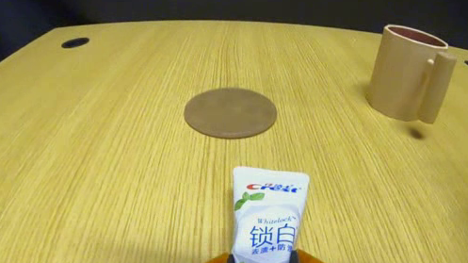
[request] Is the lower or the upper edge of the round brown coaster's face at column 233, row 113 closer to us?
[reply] Lower
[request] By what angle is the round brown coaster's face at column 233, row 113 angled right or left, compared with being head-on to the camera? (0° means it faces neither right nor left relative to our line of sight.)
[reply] 3 degrees right
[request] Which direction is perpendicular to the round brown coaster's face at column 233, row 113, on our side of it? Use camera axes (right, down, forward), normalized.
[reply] x=0.03, y=-0.77, z=-0.63
